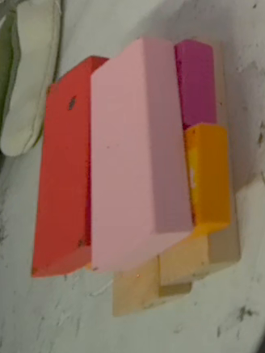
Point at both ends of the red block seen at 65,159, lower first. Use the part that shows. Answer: 57,275 and 72,58
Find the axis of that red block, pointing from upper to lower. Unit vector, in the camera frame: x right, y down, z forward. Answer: x=0.08, y=0.96, z=-0.25
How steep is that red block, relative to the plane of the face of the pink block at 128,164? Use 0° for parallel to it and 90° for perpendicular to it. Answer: 1 degree.
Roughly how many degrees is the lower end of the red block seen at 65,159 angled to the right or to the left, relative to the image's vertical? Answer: 4 degrees left.
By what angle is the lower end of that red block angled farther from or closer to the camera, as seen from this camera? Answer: 17 degrees closer.
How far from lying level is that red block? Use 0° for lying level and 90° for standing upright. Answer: 0 degrees.
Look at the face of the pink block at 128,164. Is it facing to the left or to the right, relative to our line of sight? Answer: Left.
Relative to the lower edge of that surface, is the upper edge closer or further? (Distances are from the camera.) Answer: Further.
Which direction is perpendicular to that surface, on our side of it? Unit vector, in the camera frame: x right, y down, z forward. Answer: x=-0.76, y=-0.09, z=-0.64
